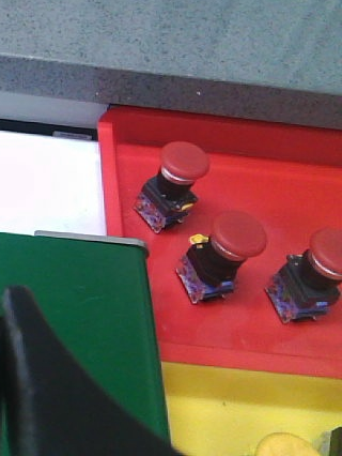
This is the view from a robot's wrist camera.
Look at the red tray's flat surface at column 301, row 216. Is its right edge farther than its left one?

yes

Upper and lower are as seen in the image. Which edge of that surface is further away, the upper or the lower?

upper

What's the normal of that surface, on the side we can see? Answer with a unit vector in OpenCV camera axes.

[0.30, -0.60, -0.74]

